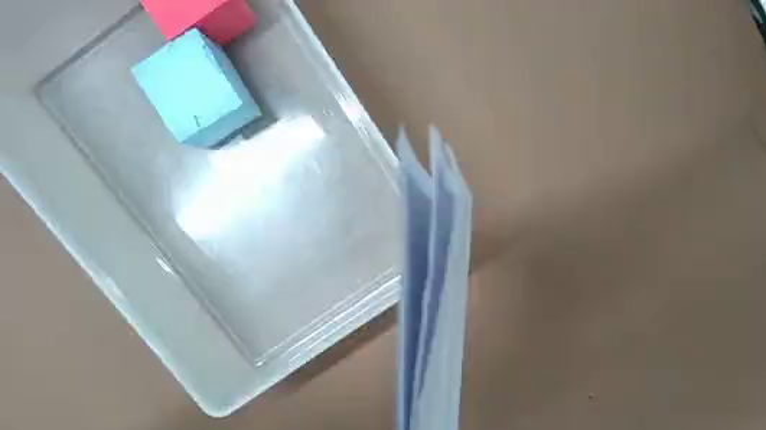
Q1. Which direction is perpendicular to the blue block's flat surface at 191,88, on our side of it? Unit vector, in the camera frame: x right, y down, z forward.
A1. x=-0.05, y=0.03, z=-1.00

